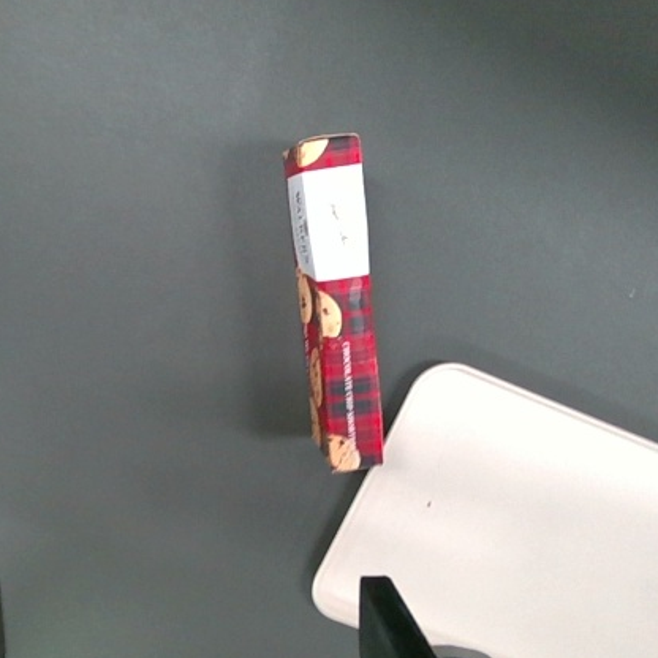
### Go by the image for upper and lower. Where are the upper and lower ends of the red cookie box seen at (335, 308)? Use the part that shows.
(317, 137) and (351, 470)

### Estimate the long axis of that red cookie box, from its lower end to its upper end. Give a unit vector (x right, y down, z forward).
(-0.11, -0.97, -0.20)

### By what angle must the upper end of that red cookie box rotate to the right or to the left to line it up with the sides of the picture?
Turn it 6° to the right.

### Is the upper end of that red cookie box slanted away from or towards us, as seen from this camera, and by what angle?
10° towards us.

